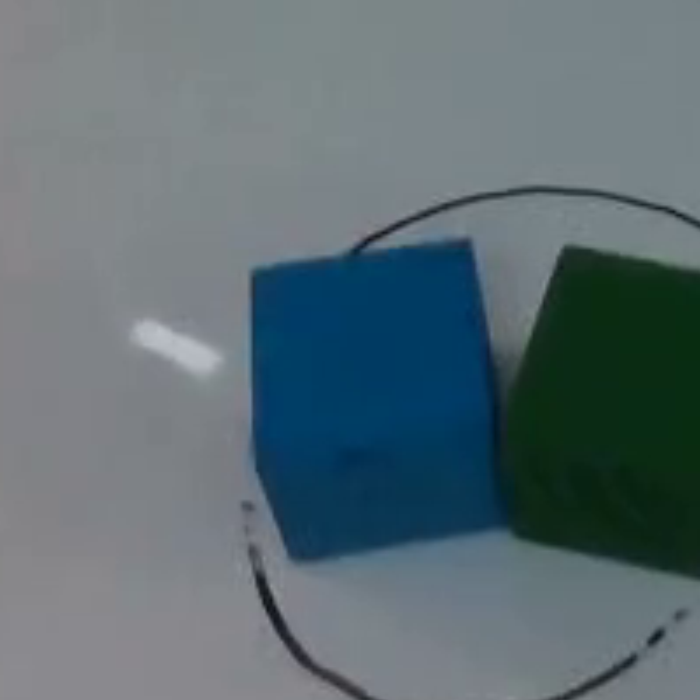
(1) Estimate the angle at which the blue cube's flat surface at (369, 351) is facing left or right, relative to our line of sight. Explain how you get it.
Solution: Normal (right, down, forward): (-0.12, -0.50, -0.86)
Result: Left by 7 degrees
